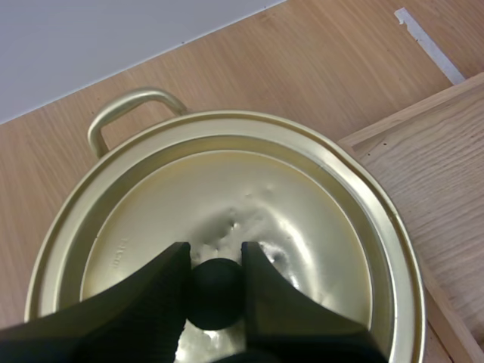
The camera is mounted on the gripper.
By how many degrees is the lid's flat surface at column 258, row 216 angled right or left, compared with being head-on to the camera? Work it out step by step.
Normal (right, down, forward): (-0.05, -0.16, -0.99)
Result: 0°
